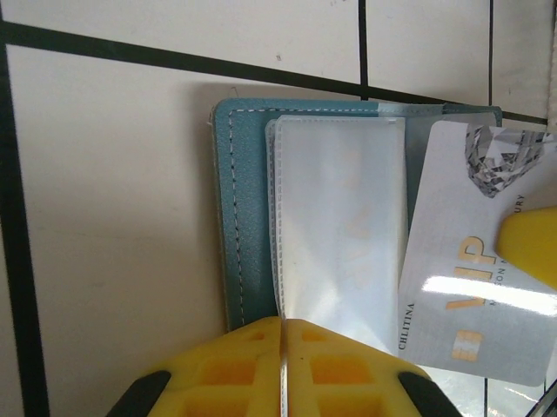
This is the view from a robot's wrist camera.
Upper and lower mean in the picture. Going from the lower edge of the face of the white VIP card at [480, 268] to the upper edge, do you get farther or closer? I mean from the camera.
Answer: Closer.
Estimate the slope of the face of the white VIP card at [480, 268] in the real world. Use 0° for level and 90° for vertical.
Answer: 43 deg.
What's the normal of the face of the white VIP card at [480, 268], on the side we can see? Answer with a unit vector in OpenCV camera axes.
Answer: [-0.11, 0.16, -0.98]
